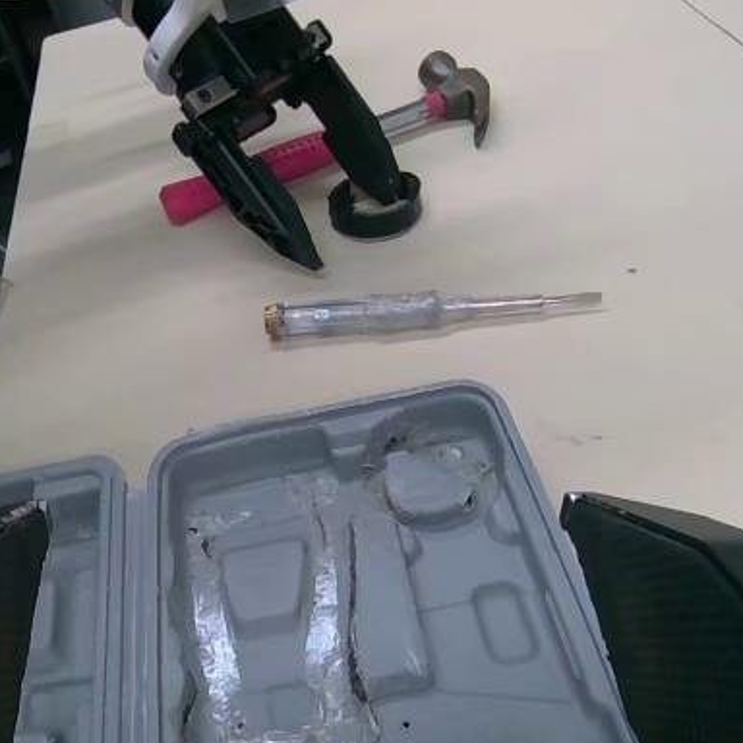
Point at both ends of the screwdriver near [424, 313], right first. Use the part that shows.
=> [600, 300] and [264, 324]
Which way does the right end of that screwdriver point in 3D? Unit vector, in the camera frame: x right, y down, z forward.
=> (1.00, -0.05, 0.01)
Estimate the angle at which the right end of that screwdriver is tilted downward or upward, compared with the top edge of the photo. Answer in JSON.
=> {"direction": "up", "degrees": 4}
